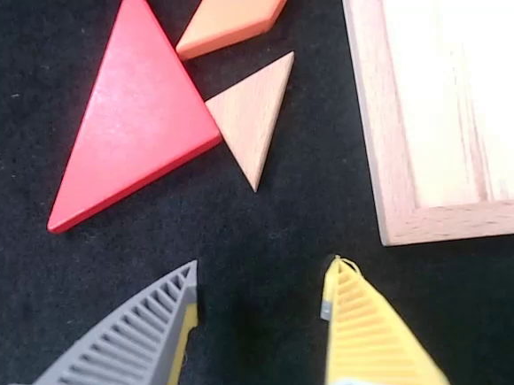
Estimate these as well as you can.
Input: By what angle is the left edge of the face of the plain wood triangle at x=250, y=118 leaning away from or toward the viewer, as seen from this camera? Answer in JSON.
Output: {"direction": "away", "degrees": 4}
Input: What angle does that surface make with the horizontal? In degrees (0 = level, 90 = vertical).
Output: 0 deg
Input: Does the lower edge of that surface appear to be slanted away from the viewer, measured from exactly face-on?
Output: no
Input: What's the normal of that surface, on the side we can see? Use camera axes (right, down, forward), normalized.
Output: x=-0.04, y=-0.13, z=-0.99
